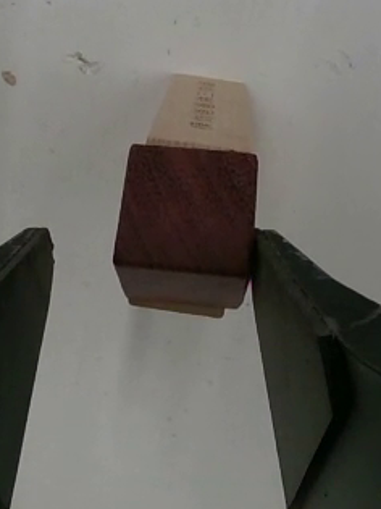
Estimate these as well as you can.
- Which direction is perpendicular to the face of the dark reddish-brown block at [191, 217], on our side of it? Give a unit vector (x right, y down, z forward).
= (0.02, -0.09, -1.00)
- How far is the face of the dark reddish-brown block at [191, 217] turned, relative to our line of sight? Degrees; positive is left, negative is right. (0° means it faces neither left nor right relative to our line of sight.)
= -1
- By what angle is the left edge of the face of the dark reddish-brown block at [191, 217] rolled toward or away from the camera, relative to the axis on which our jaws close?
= 0 deg
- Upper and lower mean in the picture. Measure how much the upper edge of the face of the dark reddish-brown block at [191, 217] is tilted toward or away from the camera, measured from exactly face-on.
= away by 8 deg
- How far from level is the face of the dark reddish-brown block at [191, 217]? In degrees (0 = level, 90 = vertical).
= 33 deg
